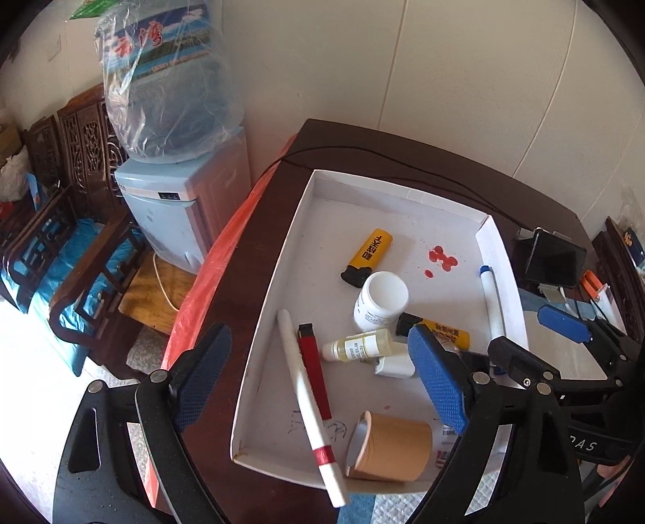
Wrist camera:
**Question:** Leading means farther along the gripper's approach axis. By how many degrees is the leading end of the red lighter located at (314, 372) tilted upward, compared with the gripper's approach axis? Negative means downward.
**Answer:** 47

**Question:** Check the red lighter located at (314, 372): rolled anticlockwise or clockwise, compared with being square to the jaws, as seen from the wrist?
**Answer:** Anticlockwise.

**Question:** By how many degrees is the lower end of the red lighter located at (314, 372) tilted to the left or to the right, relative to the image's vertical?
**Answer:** 15° right.

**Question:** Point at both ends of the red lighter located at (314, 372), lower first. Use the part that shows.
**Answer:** (328, 420) and (302, 324)

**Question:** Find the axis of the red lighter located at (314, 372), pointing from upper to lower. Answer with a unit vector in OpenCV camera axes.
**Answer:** [0.26, 0.85, -0.45]

